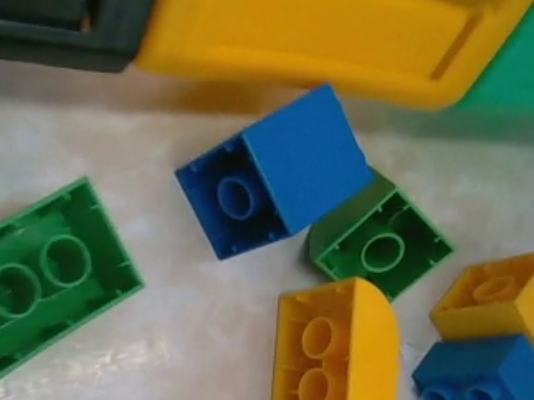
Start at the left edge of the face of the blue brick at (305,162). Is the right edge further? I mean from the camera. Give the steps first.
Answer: Normal (right, down, forward): (0.64, -0.27, -0.72)
Result: Yes.
